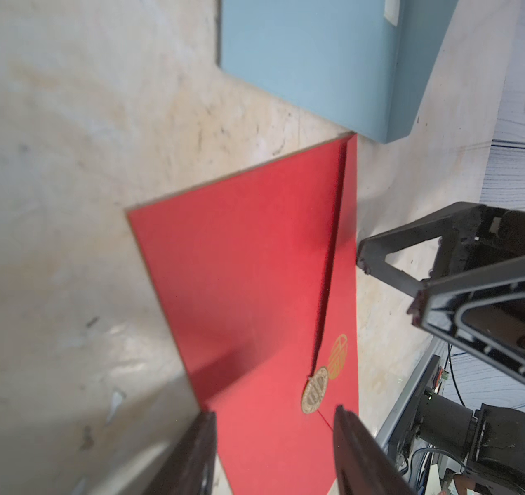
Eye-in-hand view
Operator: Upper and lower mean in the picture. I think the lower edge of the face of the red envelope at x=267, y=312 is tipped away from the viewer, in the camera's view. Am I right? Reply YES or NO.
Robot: YES
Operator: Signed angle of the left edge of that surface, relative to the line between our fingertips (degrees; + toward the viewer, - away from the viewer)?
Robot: 47
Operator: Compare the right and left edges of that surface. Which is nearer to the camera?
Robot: the left edge
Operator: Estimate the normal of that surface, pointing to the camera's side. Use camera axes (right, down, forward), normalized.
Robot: (0.71, 0.19, -0.67)
